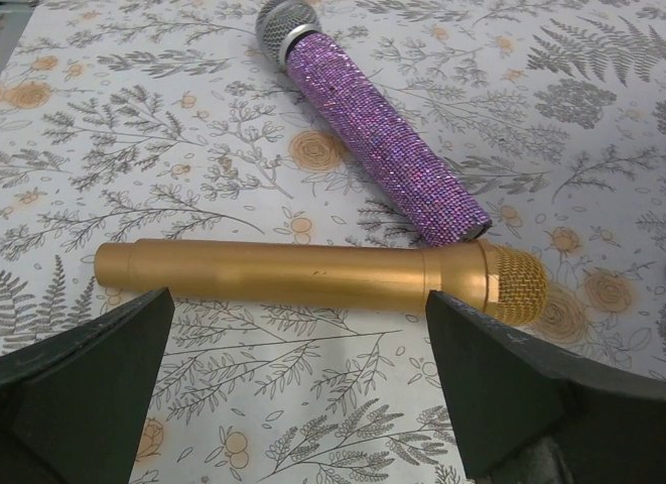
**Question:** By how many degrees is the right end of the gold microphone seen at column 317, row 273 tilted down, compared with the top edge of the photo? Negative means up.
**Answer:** 3

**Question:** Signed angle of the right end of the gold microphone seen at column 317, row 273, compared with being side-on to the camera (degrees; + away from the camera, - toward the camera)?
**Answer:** -3

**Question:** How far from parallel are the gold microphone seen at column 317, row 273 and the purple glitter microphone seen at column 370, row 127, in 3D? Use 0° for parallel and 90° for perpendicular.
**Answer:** 56°

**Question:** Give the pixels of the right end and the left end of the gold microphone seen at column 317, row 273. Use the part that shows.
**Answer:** column 547, row 283 and column 94, row 263

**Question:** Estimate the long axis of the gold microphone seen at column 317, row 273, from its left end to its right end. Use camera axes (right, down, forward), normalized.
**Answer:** [1.00, 0.04, -0.01]

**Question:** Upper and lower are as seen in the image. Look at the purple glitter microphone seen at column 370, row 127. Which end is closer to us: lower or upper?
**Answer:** lower

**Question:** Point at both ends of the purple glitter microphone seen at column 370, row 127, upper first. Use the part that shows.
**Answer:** column 266, row 4 and column 468, row 244

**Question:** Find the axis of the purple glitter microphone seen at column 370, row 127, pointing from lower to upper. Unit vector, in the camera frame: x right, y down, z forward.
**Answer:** [-0.52, -0.77, 0.36]

